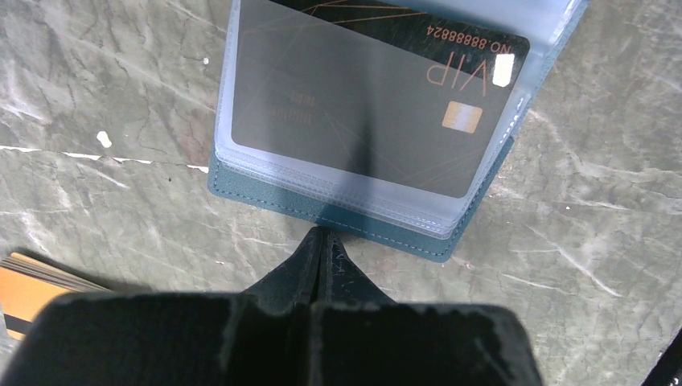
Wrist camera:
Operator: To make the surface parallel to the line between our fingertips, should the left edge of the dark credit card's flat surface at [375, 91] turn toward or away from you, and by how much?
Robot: turn it 7° toward me
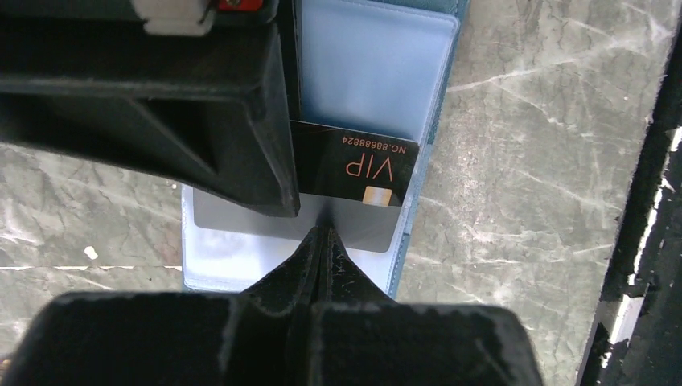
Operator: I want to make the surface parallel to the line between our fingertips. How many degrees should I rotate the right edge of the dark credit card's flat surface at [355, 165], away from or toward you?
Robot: turn it 1° away from me
